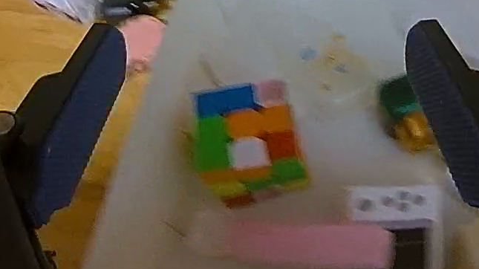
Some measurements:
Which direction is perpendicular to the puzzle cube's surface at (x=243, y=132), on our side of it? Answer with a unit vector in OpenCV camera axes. [-0.20, -0.45, -0.87]
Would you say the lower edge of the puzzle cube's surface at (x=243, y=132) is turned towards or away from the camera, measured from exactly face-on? towards the camera
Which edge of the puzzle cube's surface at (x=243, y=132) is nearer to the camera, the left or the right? the right edge
